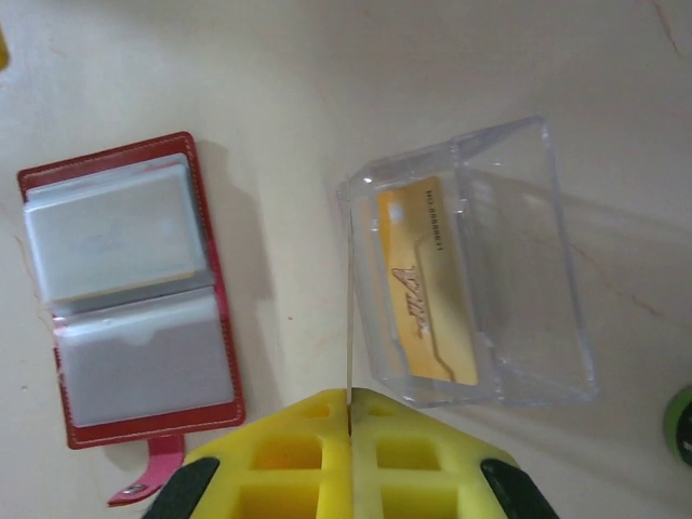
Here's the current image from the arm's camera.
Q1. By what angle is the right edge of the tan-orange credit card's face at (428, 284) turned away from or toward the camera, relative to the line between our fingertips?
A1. 51 deg toward the camera.

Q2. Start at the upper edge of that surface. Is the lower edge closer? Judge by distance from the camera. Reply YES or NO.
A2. NO

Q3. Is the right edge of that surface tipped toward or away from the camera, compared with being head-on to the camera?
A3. Toward the camera.

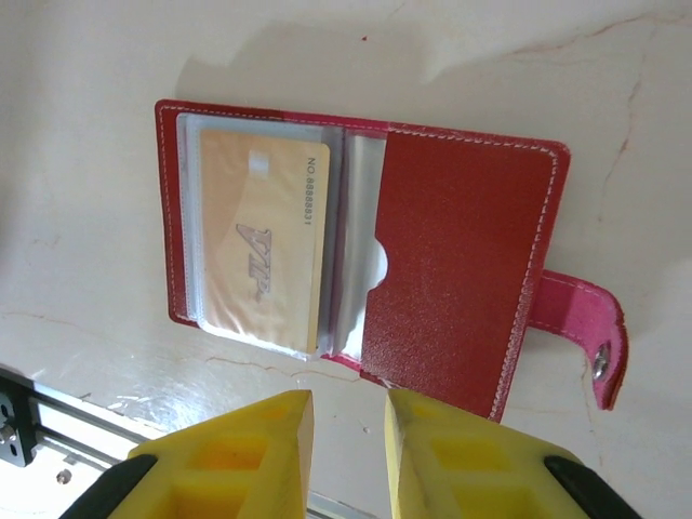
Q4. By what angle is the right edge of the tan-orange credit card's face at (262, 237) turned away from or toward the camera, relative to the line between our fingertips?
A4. 22 deg toward the camera.

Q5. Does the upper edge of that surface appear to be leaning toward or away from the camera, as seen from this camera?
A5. Toward the camera.

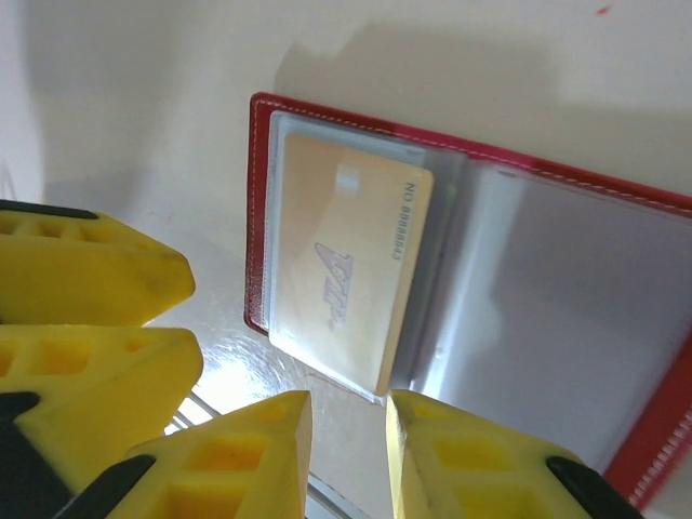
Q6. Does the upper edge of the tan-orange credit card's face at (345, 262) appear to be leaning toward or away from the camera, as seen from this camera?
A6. Toward the camera.

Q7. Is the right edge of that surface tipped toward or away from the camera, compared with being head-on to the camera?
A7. Toward the camera.

